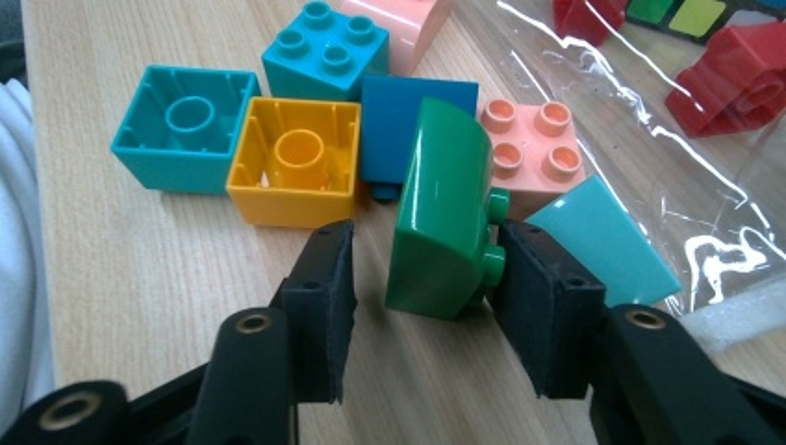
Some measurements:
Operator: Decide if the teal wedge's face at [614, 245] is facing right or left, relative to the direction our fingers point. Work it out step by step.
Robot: Normal (right, down, forward): x=-0.56, y=-0.11, z=-0.82
Fingers: x=-0.01, y=-0.31, z=0.95
Result: Left.
